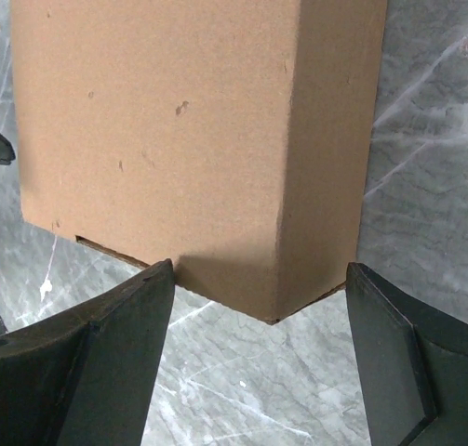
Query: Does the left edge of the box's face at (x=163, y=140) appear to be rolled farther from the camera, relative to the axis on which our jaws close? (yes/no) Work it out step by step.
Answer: Normal (right, down, forward): (-0.67, 0.12, -0.73)
Line between the fingertips: (0.99, 0.00, -0.11)
Result: Yes
